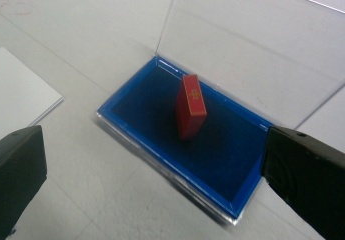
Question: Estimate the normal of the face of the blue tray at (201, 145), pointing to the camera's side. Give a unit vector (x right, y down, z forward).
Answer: (0.13, -0.48, -0.87)

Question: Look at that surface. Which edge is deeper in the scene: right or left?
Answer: Right

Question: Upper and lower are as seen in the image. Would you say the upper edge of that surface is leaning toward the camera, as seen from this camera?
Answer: No

